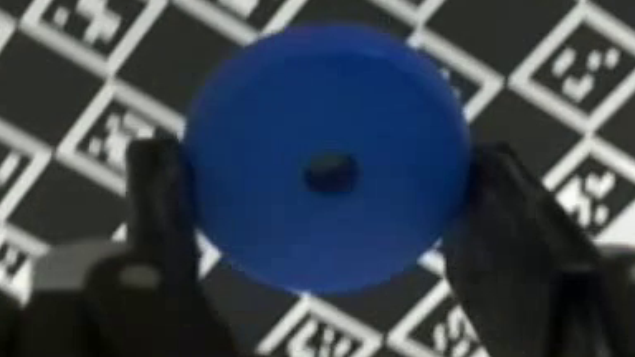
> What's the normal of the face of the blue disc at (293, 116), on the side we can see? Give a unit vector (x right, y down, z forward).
[0.13, 0.41, -0.90]
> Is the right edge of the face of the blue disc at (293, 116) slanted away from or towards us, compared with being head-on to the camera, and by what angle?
7° away from us
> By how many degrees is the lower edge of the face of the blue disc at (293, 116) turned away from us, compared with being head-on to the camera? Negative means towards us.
21
